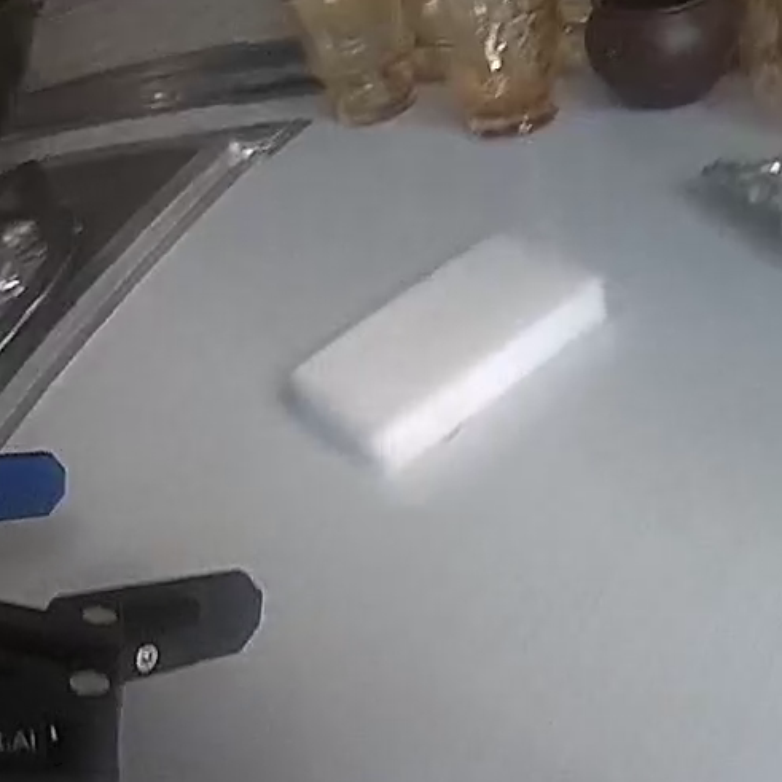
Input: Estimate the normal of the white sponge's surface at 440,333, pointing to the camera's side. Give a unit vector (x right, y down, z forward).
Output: x=-0.34, y=-0.72, z=-0.61
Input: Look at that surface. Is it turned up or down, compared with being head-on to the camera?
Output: Up.
